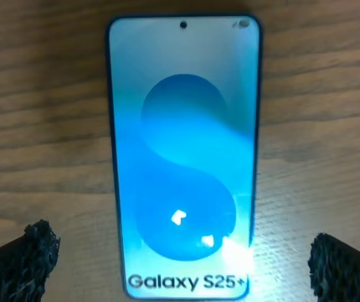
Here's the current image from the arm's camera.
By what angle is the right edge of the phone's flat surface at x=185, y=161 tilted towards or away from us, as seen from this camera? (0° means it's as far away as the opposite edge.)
0 degrees
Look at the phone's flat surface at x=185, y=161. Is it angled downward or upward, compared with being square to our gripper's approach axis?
up
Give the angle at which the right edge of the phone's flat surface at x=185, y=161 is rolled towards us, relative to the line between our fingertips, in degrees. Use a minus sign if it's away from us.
0
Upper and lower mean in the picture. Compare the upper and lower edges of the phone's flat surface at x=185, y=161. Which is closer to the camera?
upper
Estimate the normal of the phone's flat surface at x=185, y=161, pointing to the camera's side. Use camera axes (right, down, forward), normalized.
[-0.01, 0.22, -0.98]
